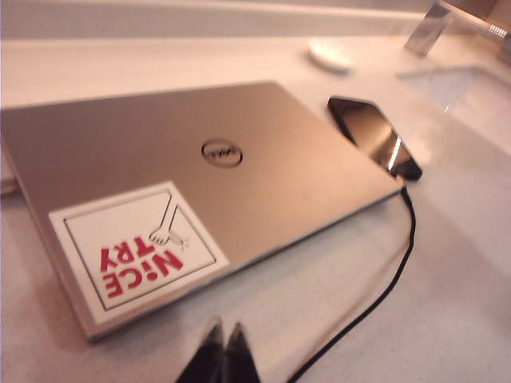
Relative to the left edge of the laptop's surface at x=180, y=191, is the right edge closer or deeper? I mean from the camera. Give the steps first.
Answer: Normal (right, down, forward): [0.25, -0.72, -0.65]
Result: deeper
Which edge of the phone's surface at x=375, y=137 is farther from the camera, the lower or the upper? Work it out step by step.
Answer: Normal (right, down, forward): [0.25, -0.71, -0.66]
Result: the upper edge
